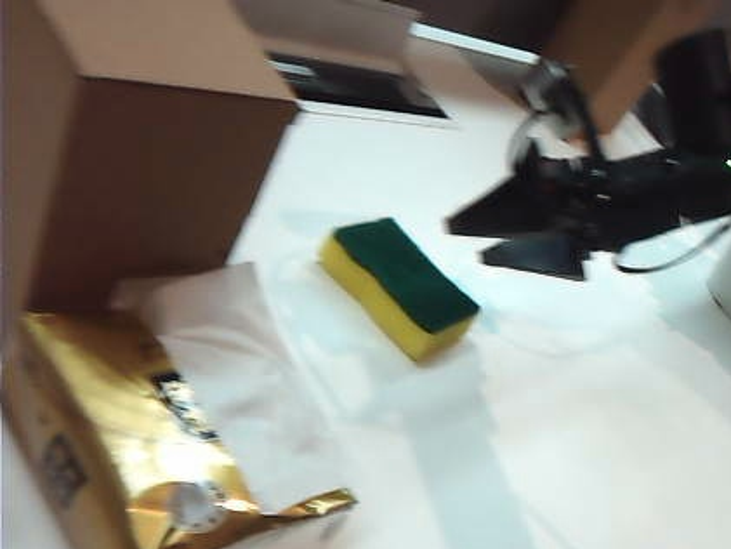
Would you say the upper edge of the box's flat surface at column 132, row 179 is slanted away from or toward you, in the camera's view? Toward me.
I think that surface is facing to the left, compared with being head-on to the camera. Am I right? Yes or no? No.
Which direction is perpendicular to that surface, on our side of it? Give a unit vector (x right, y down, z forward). [0.48, 0.71, -0.51]
